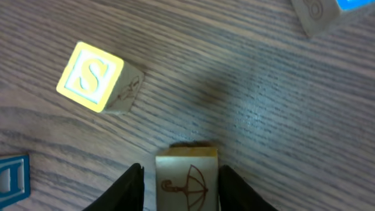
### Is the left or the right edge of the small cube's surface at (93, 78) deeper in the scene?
the left edge

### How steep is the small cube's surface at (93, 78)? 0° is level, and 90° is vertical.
1°

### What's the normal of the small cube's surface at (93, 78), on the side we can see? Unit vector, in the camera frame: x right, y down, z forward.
(-0.13, -0.06, -0.99)

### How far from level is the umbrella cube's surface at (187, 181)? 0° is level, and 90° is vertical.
4°

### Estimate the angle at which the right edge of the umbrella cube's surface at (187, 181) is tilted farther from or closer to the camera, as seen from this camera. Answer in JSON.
{"direction": "closer", "degrees": 4}

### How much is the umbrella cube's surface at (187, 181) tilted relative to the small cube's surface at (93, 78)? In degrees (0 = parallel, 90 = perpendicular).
4°

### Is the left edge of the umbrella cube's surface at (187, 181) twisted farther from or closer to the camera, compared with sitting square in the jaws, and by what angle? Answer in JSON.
{"direction": "farther", "degrees": 4}

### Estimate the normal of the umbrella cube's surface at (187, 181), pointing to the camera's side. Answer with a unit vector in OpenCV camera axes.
(-0.07, -0.09, -0.99)

